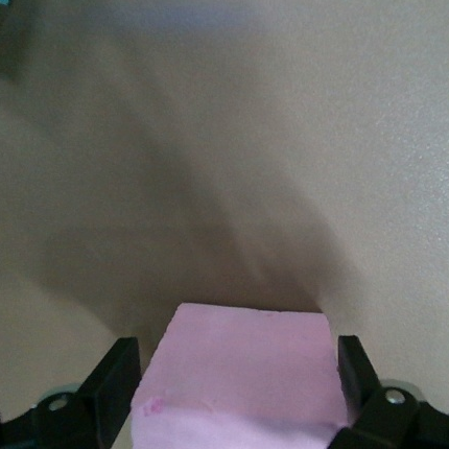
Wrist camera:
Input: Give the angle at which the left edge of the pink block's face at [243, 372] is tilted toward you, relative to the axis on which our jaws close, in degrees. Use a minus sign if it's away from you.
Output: 3
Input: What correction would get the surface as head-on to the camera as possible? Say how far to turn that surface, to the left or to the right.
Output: Turn it 1° left
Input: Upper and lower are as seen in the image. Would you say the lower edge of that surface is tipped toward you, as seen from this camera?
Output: Yep
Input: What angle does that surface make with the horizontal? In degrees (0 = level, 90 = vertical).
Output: 87°
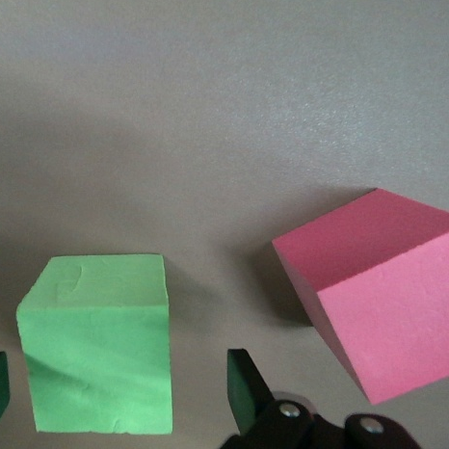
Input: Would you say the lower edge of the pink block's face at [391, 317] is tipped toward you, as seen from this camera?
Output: Nope
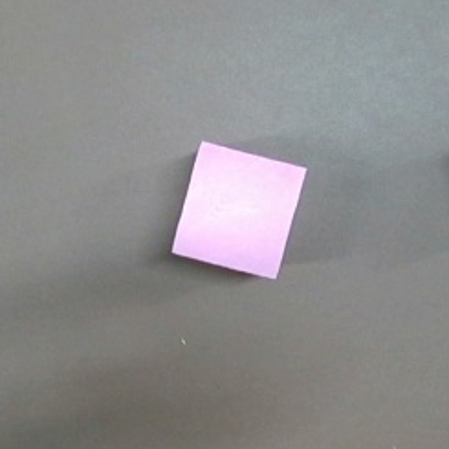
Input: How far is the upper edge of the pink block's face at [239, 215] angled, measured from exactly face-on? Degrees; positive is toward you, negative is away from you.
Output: 3
